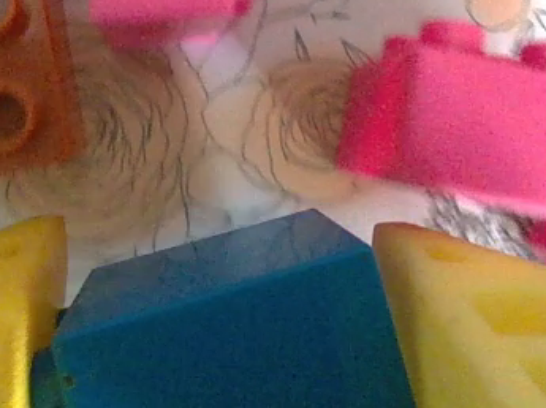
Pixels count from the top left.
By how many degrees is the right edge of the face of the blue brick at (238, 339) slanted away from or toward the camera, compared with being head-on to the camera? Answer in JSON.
{"direction": "away", "degrees": 7}
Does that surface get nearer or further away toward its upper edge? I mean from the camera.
Nearer.
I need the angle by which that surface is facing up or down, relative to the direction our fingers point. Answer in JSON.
{"direction": "up", "degrees": 36}
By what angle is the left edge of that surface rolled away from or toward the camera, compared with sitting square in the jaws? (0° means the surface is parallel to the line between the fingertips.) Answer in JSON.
{"direction": "toward", "degrees": 6}
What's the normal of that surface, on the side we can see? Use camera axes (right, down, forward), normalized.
[0.17, 0.09, -0.98]
